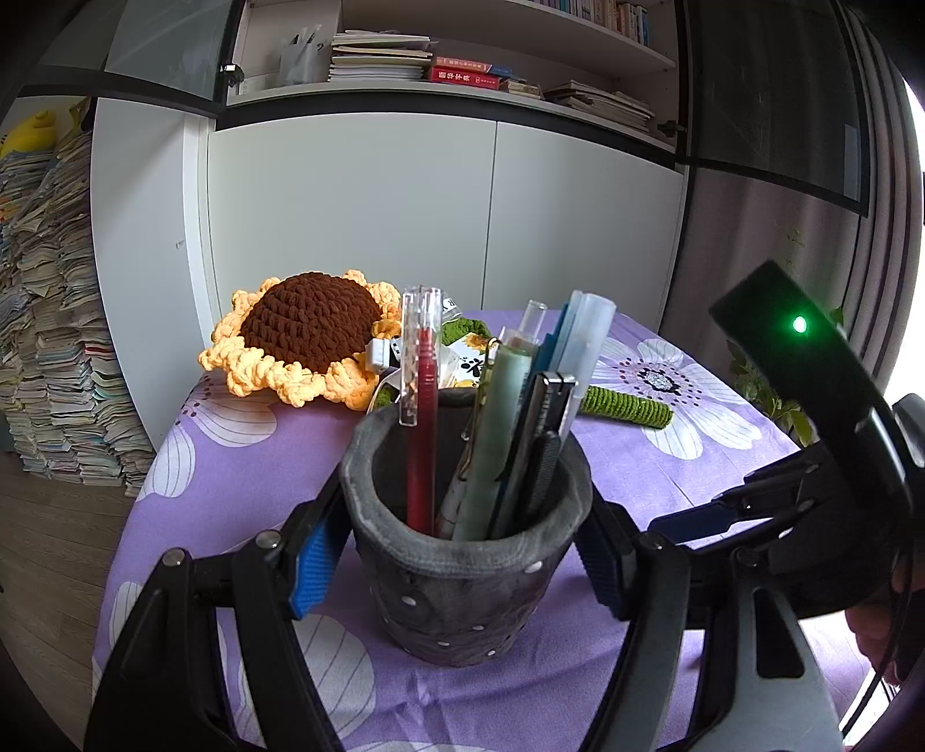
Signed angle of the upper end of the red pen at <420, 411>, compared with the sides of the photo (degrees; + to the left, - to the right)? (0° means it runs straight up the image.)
0

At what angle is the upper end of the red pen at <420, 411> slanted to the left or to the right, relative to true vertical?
0°.

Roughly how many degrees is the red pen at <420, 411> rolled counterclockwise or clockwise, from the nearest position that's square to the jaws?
0°.

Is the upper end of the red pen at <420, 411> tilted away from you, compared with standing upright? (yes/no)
Yes.

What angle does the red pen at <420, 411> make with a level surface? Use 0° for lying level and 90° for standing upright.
61°.

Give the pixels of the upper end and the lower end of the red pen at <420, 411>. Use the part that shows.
<422, 286> and <422, 535>

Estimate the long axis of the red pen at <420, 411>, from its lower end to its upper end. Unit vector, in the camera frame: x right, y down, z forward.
[0.01, -1.00, -0.02]

